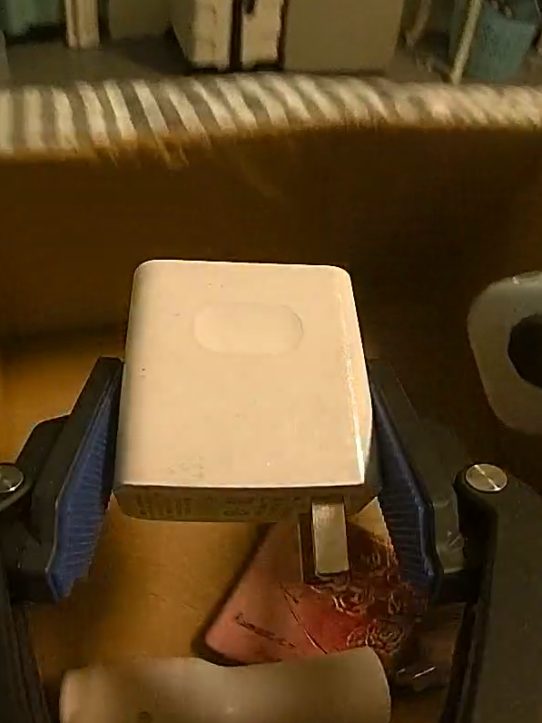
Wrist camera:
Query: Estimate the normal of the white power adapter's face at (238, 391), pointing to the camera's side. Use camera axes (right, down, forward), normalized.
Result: [0.11, -0.45, -0.89]
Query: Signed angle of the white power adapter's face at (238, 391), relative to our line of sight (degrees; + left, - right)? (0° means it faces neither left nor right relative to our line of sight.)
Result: -4
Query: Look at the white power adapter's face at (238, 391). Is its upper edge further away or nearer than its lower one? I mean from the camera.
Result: Further away
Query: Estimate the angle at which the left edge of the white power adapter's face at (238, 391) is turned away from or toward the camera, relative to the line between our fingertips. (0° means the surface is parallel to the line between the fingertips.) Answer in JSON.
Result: {"direction": "toward", "degrees": 3}
